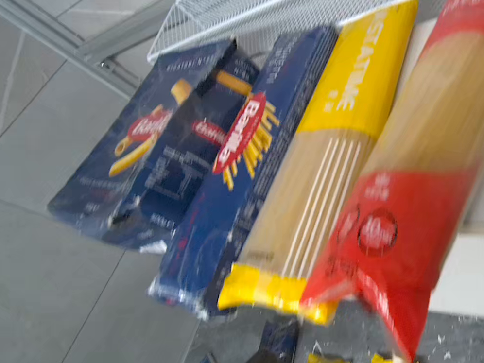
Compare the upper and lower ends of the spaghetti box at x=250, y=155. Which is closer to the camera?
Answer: Lower
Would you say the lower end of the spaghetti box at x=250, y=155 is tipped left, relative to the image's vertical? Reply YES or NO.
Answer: YES
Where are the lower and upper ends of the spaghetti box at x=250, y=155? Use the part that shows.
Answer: x=174, y=311 and x=317, y=17
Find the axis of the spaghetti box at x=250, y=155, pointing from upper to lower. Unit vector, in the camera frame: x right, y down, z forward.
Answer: (-0.39, 0.86, -0.33)
